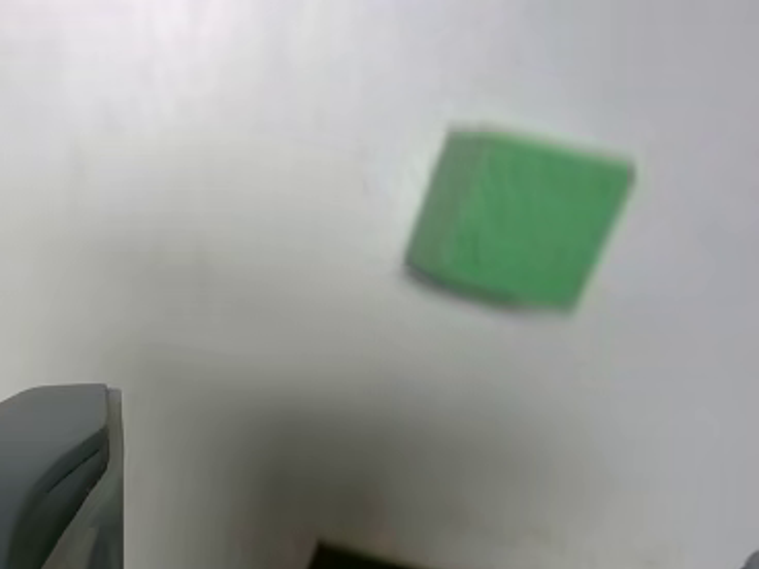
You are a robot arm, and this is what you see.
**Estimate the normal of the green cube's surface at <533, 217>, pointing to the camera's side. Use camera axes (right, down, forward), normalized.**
[0.07, 0.23, -0.97]

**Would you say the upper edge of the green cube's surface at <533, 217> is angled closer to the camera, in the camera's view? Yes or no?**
Yes

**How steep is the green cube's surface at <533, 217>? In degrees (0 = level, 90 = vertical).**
8°

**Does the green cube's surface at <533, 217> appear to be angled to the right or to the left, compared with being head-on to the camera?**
To the right

